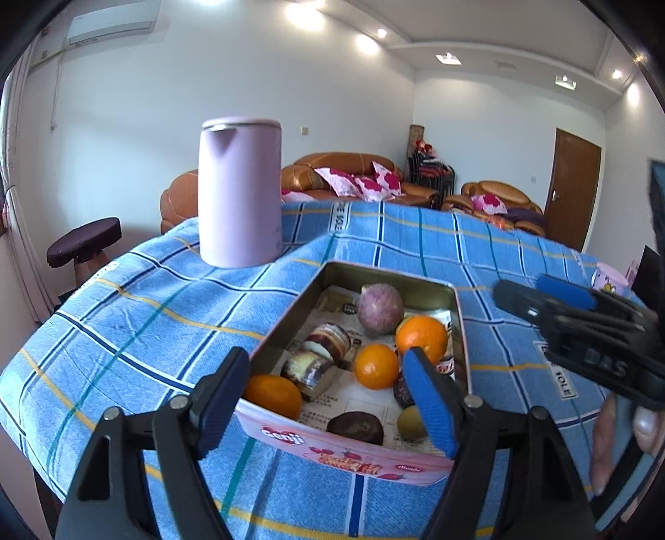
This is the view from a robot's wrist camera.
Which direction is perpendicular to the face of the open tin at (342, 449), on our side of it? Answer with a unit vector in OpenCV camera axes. x=-0.30, y=0.40, z=-0.87
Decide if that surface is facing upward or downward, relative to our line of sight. Down.
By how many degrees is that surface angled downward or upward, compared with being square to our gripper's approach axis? Down by 13 degrees.
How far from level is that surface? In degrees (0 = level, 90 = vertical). 87 degrees.
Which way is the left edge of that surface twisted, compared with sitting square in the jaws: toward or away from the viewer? Away.
